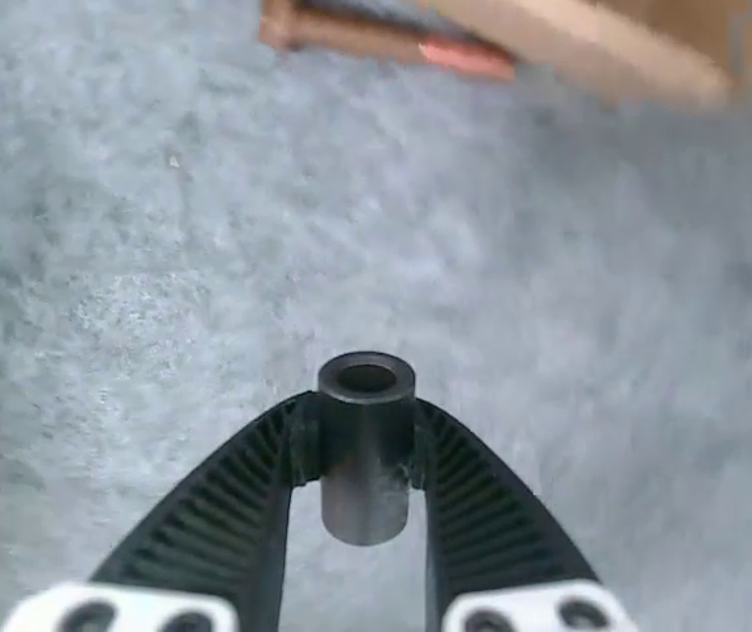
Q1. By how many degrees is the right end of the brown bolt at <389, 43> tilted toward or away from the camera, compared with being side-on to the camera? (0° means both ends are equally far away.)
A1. 4 degrees away from the camera.

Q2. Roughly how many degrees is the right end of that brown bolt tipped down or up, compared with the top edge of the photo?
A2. 9 degrees down.

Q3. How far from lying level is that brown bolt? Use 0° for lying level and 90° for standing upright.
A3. 5 degrees.

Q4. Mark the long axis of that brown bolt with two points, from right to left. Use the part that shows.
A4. <516, 63> and <259, 23>

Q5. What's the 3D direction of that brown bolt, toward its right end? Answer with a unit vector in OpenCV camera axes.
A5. (0.99, 0.10, 0.09)

